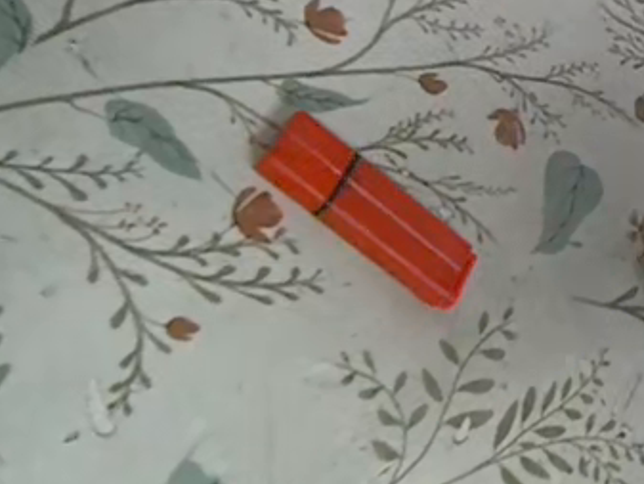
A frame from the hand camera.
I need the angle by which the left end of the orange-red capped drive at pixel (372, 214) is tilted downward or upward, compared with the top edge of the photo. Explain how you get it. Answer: Ends: left (271, 136); right (469, 289)
Result: 38° up.
